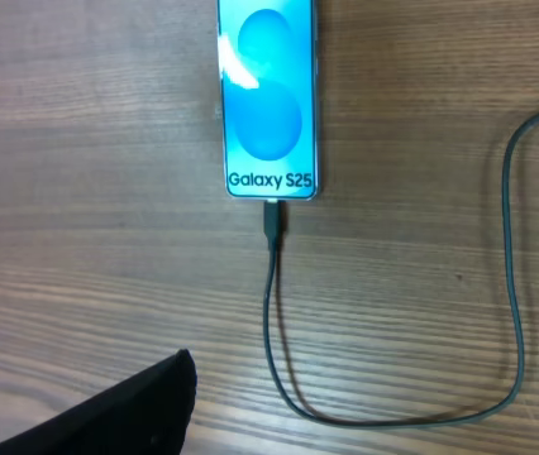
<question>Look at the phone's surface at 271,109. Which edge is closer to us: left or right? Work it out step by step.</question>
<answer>Normal (right, down, forward): [-0.52, 0.13, -0.84]
Result: Right.</answer>
